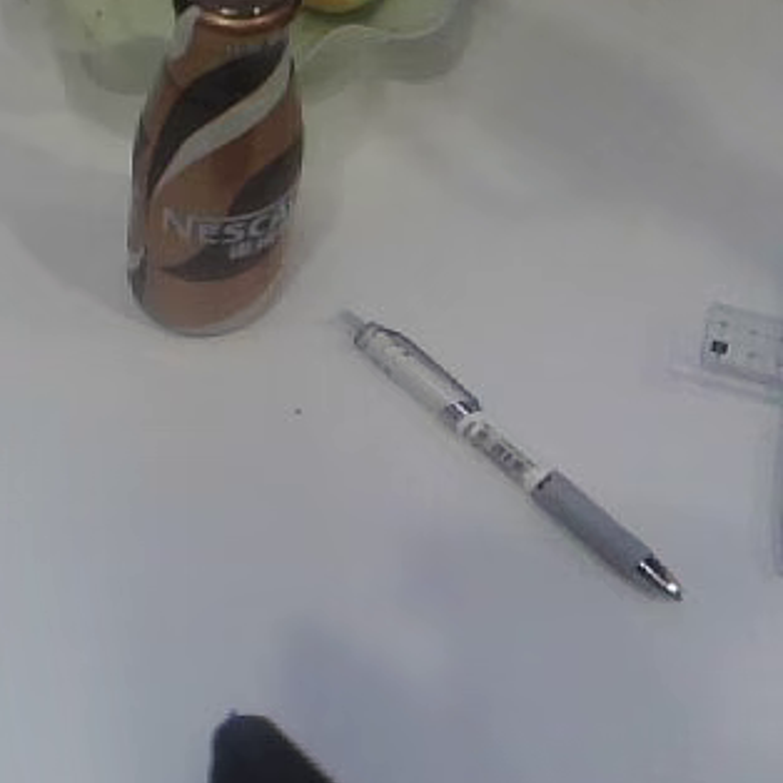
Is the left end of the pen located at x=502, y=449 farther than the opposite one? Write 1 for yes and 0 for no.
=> 1
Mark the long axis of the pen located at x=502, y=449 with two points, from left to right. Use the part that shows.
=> x=343, y=311 and x=677, y=601
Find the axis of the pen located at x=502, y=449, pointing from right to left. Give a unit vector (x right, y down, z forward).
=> (-0.70, -0.66, 0.29)
